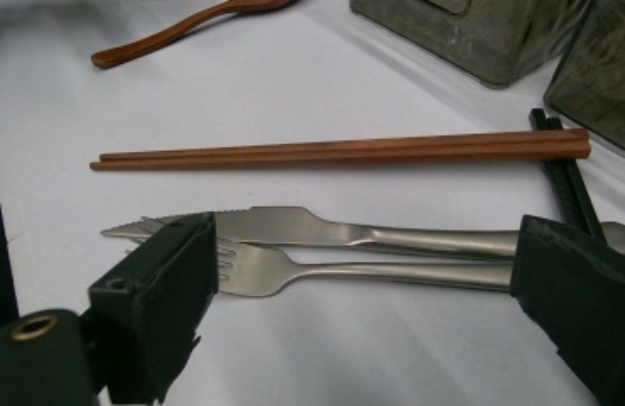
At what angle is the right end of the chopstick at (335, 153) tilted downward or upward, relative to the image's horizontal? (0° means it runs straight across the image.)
2° up
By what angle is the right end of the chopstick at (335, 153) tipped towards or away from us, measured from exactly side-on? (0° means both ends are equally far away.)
10° towards
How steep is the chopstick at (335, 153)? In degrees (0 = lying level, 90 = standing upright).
3°
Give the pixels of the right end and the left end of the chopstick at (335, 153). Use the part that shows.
(590, 143) and (90, 164)
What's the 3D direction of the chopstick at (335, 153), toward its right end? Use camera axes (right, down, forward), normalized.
x=0.98, y=-0.02, z=-0.19
